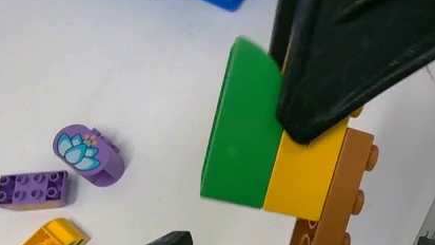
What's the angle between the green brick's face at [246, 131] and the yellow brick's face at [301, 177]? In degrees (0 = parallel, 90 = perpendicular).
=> 3 deg.
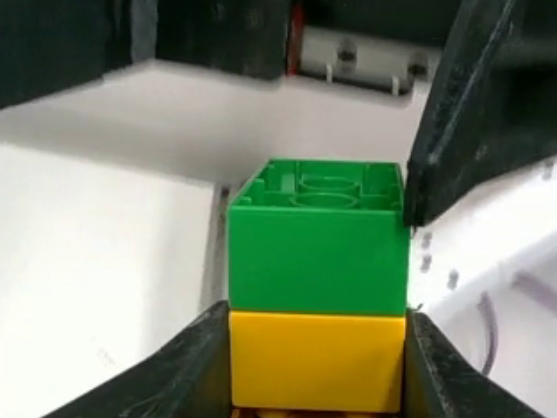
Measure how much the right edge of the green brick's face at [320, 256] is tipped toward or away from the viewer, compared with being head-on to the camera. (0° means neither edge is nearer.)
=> Toward the viewer by 3 deg.
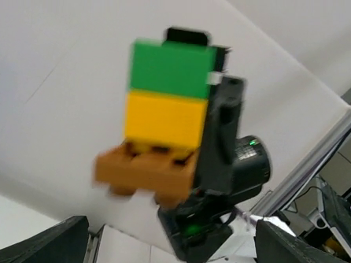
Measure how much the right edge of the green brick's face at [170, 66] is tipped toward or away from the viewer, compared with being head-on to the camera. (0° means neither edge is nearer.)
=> Toward the viewer by 7 deg.
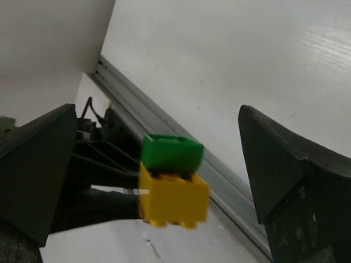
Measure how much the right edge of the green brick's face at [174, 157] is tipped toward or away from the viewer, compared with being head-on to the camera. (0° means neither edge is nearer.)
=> Away from the viewer by 8 deg.
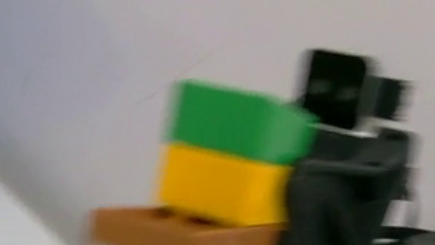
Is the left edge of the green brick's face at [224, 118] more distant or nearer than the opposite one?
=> More distant.
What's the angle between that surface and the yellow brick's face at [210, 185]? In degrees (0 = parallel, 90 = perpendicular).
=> 1 deg.
